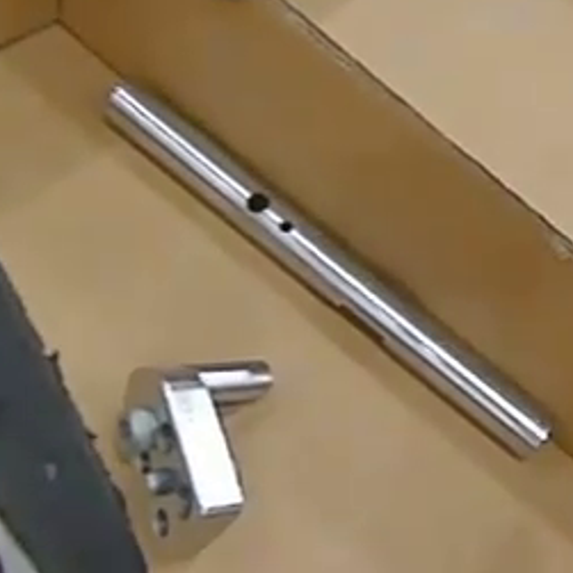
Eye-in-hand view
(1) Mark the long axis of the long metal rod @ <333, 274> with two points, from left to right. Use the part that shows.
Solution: <111, 90> and <544, 447>
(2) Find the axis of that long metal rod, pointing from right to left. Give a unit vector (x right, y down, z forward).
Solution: x=-0.75, y=-0.64, z=0.19
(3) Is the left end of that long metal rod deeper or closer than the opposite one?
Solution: deeper
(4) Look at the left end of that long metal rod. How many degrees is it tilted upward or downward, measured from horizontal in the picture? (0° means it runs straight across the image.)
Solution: up by 40 degrees
